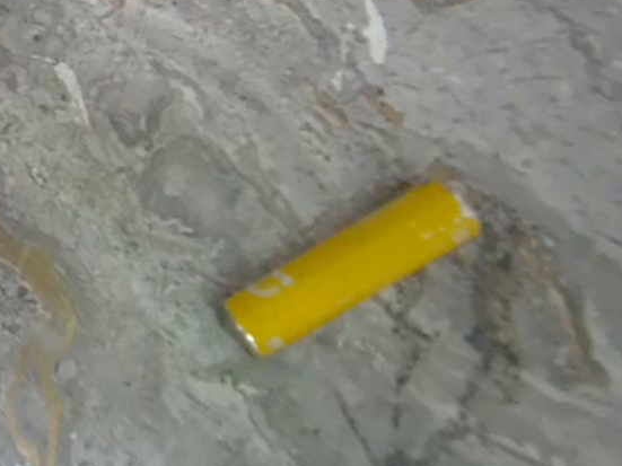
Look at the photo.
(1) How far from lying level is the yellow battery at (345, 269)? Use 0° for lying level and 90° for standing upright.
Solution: 1 degree.
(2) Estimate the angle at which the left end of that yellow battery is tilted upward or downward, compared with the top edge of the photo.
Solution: Down by 31 degrees.
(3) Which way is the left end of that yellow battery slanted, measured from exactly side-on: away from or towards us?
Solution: Towards.
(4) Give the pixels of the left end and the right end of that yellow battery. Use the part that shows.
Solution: (238, 333) and (464, 199)
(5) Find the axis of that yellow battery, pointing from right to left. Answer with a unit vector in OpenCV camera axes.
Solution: [-0.79, 0.57, -0.24]
